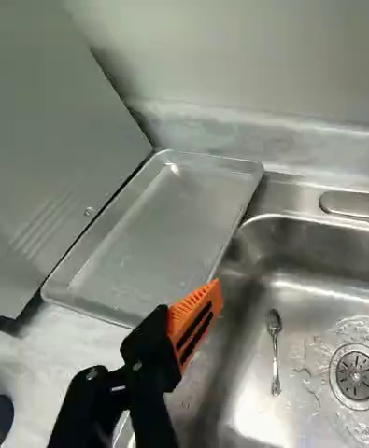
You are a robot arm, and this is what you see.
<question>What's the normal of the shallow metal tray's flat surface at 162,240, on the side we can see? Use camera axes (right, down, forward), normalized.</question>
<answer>x=-0.41, y=-0.57, z=-0.71</answer>
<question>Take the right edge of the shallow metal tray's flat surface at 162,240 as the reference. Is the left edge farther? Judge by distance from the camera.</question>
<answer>Yep</answer>
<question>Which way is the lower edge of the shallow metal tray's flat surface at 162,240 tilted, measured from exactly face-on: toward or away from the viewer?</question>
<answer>Toward</answer>
